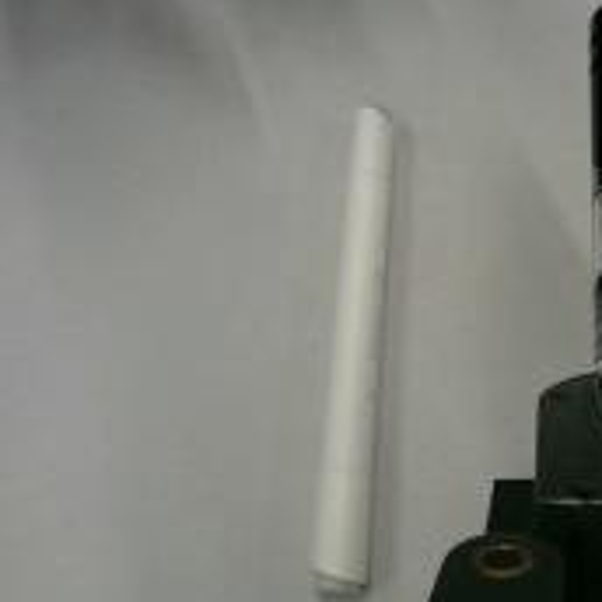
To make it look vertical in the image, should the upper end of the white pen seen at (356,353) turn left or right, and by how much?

Turn it left by 4 degrees

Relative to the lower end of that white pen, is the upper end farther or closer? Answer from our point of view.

Farther

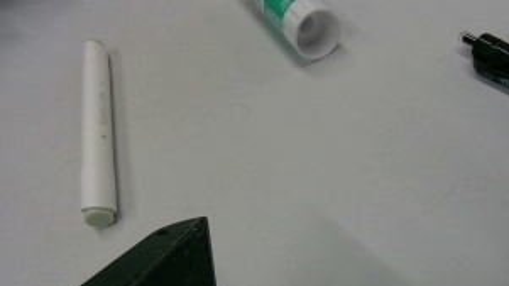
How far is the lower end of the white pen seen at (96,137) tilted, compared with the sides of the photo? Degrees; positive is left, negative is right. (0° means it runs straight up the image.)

-1

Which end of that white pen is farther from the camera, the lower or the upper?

Upper

